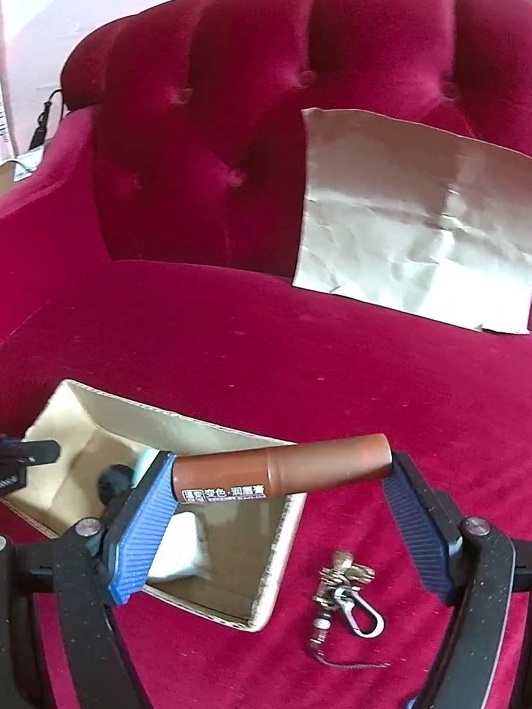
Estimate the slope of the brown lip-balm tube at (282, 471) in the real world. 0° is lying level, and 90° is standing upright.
2 deg
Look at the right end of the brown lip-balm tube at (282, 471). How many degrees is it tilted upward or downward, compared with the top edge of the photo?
7 deg upward
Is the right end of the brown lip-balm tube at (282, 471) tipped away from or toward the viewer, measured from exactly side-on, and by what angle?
2 deg away from the viewer
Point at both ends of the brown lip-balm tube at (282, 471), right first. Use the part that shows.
(391, 455) and (172, 480)
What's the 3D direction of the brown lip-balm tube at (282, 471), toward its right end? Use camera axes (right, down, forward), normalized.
[0.99, -0.10, 0.03]
